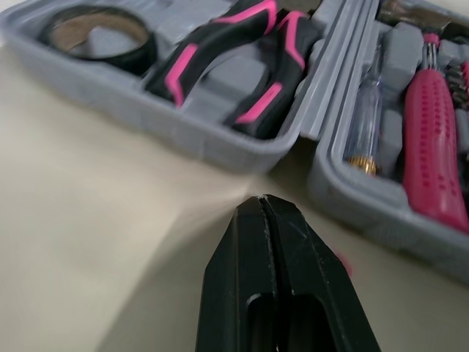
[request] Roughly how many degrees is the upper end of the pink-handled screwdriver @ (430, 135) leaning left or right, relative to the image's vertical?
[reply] 3 deg left
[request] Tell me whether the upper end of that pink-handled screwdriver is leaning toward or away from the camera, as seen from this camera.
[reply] Away from the camera
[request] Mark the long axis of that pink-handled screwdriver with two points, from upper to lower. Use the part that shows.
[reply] (424, 35) and (435, 230)
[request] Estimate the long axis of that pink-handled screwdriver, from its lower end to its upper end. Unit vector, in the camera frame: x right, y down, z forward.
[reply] x=0.38, y=-0.70, z=0.61
